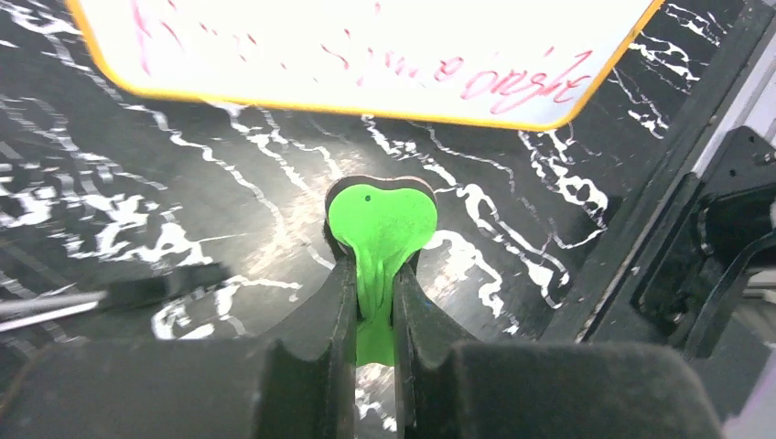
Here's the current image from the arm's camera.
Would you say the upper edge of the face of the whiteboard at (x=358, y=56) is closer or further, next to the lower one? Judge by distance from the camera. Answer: Closer.
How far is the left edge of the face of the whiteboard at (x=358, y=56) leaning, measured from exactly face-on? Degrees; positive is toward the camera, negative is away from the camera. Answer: 3
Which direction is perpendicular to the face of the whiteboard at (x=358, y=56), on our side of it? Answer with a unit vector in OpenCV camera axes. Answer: [0.09, 0.85, -0.52]
